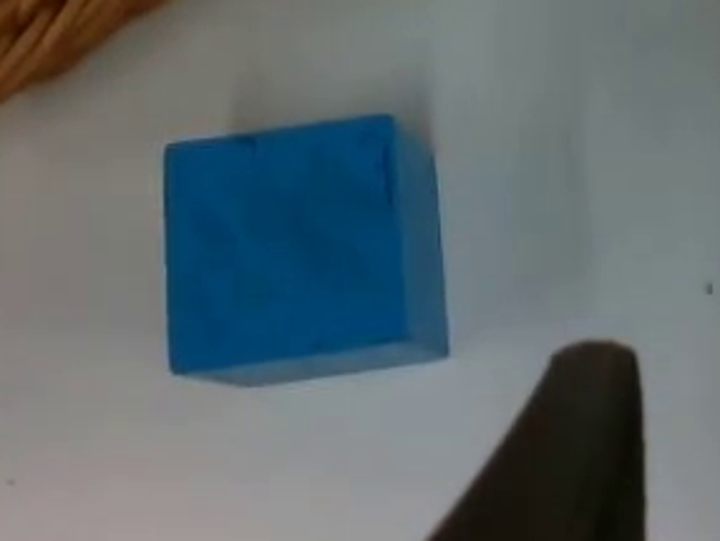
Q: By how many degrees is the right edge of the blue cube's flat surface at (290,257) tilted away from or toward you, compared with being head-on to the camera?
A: 15° toward me
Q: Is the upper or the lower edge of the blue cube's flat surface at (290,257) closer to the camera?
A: The lower edge
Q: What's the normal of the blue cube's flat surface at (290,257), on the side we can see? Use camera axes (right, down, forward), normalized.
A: (-0.21, -0.15, -0.97)
